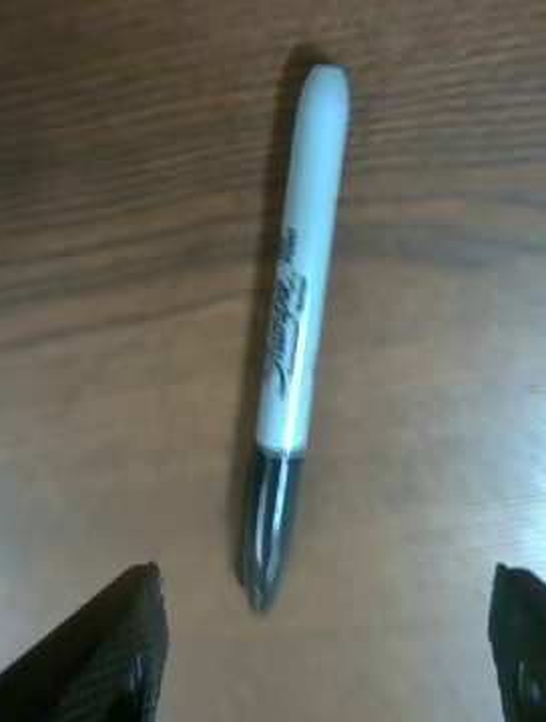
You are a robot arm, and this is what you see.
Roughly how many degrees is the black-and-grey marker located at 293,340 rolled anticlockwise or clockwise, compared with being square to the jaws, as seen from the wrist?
8 deg clockwise
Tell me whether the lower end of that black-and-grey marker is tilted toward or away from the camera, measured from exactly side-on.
away
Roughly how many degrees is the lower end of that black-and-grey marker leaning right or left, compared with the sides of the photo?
8 deg left
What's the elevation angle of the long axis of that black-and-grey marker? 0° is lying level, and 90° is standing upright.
0 deg
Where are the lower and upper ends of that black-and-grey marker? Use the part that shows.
257,610 and 330,65
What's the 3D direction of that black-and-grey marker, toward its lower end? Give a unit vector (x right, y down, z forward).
(-0.12, 0.94, 0.33)
